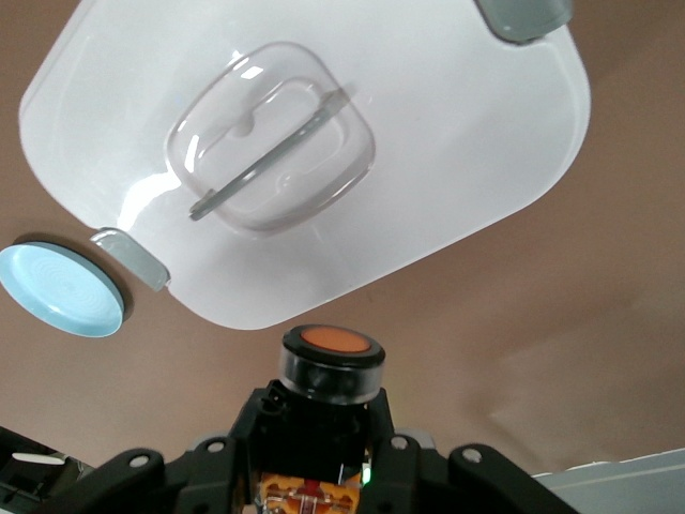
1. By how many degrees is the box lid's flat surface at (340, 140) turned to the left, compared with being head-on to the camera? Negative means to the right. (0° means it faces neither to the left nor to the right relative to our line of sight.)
11
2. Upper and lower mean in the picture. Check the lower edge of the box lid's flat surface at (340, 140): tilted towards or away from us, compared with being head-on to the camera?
Away from us
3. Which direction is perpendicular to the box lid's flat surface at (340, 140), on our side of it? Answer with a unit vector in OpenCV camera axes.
x=-0.17, y=0.62, z=-0.77
